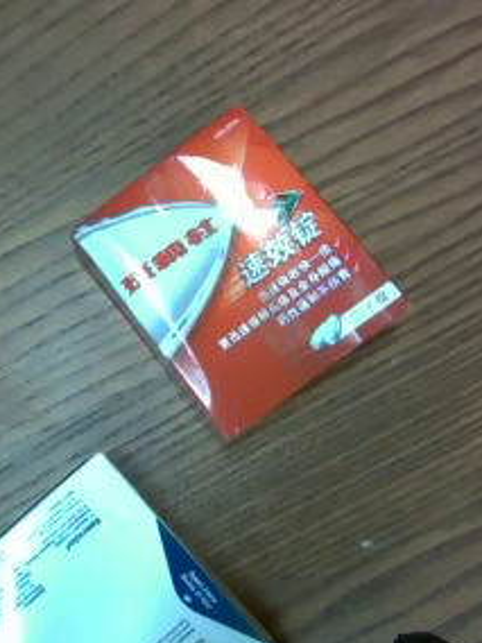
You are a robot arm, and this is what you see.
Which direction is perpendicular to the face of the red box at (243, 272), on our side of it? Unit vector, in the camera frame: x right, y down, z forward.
(0.12, -0.15, -0.98)
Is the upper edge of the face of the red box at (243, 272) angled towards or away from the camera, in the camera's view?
away from the camera
